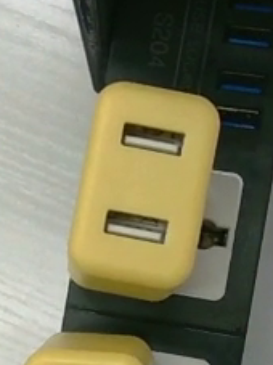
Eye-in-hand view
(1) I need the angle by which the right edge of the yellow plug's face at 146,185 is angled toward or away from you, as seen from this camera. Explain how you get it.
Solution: Normal (right, down, forward): [0.04, -0.18, -0.98]
Result: 3° away
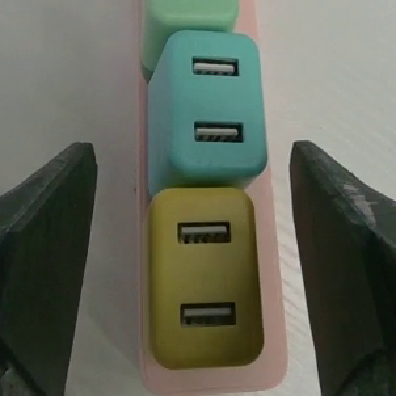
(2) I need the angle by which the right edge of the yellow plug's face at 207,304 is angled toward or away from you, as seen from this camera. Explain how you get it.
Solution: Normal (right, down, forward): [0.11, -0.16, -0.98]
Result: 7° away
